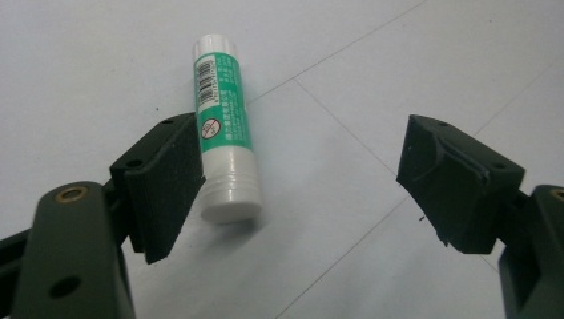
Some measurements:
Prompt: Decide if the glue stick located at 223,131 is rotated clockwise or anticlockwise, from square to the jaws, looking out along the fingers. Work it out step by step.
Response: Ends: upper 213,34; lower 233,222
Axis, lower to upper (right, down, forward): [-0.18, -0.87, 0.45]
Fingers: [0.00, -0.30, 0.95]
Result: anticlockwise

